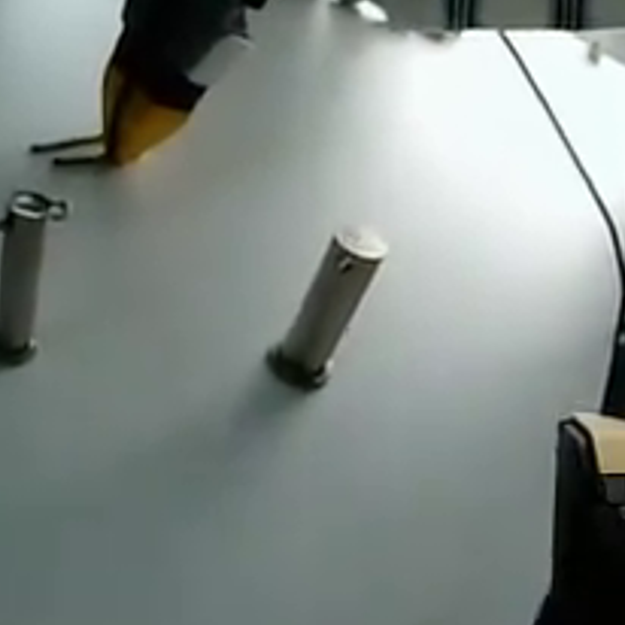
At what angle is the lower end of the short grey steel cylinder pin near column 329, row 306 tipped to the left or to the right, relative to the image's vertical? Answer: 27 deg to the left
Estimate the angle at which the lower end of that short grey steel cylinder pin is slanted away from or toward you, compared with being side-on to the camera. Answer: 38 deg away from me
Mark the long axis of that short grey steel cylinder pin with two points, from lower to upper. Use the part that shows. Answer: column 289, row 382 and column 367, row 230
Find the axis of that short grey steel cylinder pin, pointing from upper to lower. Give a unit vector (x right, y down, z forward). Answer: x=-0.35, y=0.70, z=0.62
